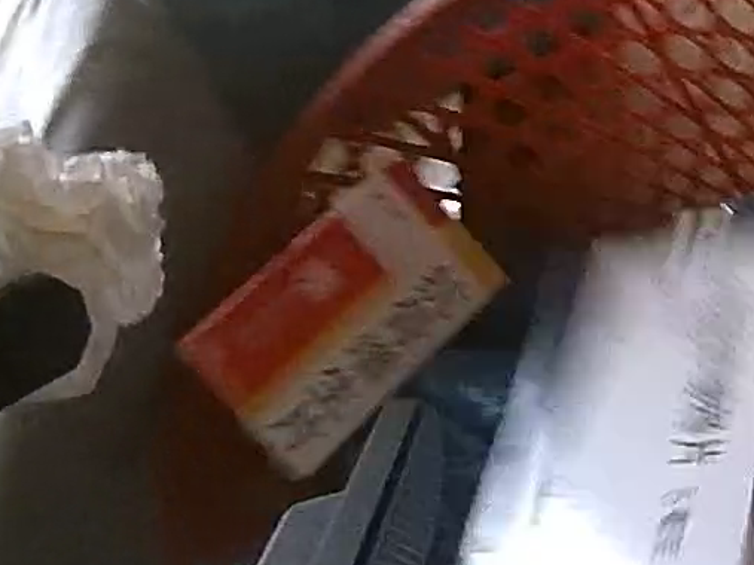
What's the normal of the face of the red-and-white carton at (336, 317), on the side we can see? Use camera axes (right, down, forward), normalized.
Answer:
x=0.20, y=-0.17, z=-0.96
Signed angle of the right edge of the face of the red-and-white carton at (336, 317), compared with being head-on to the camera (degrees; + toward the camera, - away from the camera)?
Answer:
-9
